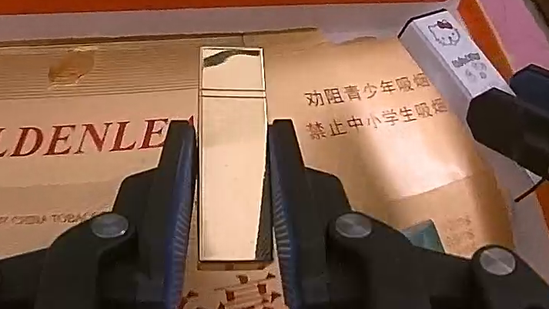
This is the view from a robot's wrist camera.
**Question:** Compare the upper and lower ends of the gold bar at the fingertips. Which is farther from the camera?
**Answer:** upper

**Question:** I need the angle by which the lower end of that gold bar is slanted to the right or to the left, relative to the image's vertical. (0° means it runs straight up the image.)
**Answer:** right by 1 degree

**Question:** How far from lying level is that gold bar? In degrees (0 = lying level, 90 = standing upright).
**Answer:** 7 degrees

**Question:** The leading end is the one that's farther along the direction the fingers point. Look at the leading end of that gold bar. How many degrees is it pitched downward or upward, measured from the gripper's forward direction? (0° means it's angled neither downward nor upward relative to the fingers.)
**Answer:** up by 44 degrees

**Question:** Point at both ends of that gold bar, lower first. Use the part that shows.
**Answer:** (234, 269) and (230, 46)

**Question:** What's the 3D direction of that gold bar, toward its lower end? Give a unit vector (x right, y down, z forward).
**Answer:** (0.05, 0.97, -0.23)

